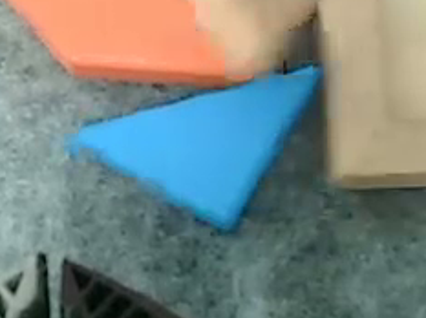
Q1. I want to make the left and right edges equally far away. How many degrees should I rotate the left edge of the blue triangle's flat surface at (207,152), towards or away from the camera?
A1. 0 degrees

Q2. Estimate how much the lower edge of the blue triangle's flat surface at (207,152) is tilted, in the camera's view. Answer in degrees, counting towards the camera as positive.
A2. 16

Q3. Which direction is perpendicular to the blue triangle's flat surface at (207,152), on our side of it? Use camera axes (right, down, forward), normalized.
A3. [0.01, -0.27, -0.96]

